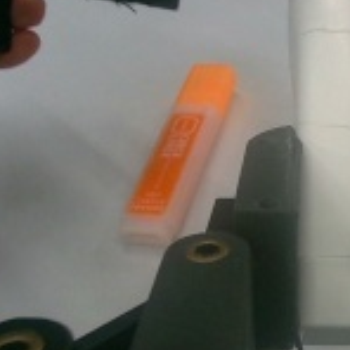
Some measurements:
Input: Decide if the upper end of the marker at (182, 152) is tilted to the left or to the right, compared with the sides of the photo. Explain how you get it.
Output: Ends: upper (221, 61); lower (142, 245)
Result: right
